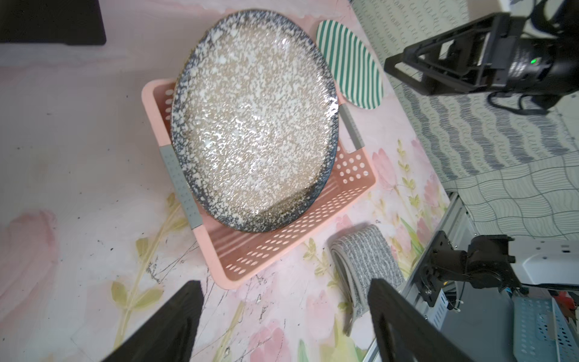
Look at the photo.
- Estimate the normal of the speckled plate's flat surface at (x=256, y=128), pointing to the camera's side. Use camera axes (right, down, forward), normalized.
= x=0.65, y=0.18, z=-0.74
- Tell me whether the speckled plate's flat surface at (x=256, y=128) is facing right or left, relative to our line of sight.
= right
